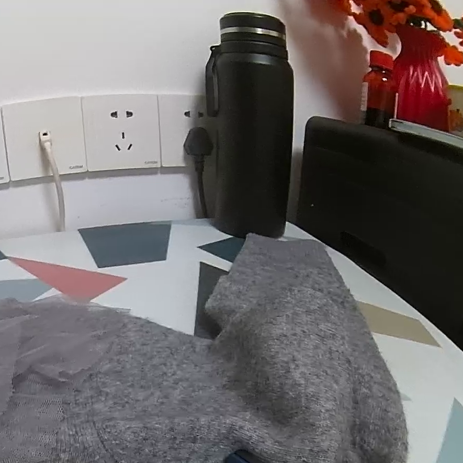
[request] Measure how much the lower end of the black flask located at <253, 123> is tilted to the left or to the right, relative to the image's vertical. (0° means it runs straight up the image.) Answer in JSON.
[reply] {"direction": "right", "degrees": 3}
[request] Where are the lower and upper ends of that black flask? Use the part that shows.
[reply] <254, 238> and <241, 12>
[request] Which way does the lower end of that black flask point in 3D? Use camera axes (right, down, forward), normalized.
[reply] x=-0.02, y=0.95, z=0.30
